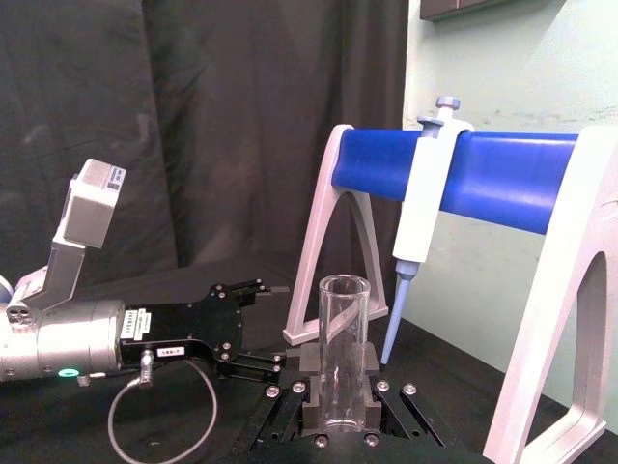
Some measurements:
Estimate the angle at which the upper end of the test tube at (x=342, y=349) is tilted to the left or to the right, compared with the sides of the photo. 1 deg right
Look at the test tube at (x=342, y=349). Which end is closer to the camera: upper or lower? Upper
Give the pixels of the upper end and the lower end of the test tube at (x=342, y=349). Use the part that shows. (x=343, y=274) and (x=342, y=432)
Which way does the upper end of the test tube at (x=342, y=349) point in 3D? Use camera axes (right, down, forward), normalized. [0.00, -0.99, -0.13]
